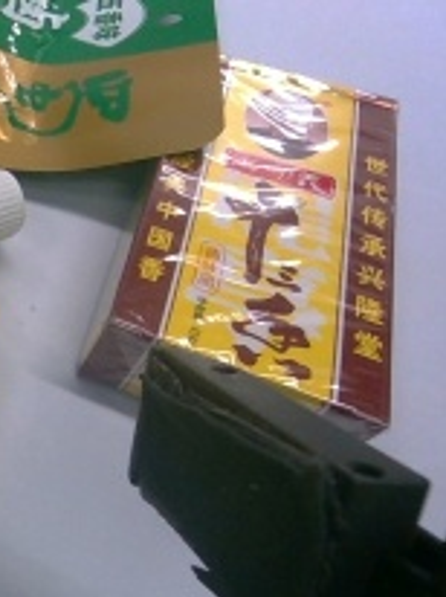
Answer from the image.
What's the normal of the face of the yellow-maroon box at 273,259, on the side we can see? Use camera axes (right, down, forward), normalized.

[0.45, -0.56, -0.70]

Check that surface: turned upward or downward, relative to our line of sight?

Up.

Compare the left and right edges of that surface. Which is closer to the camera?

Left.

